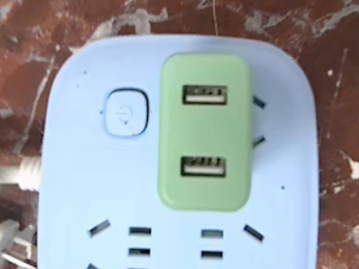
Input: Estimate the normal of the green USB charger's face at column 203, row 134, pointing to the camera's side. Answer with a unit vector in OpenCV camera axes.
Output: [-0.11, 0.09, -0.99]
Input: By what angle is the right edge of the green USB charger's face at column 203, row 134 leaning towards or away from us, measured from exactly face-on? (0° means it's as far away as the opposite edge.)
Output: towards by 4 deg
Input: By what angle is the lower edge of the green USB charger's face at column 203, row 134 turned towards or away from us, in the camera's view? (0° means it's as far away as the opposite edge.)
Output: away by 5 deg
